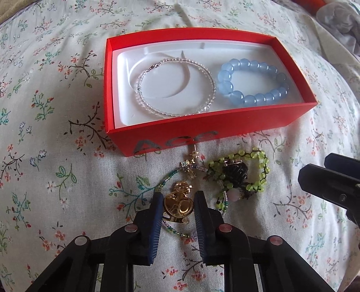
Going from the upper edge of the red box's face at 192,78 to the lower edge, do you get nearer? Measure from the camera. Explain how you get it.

Normal (right, down, forward): (0.05, -0.22, -0.97)
Result: yes

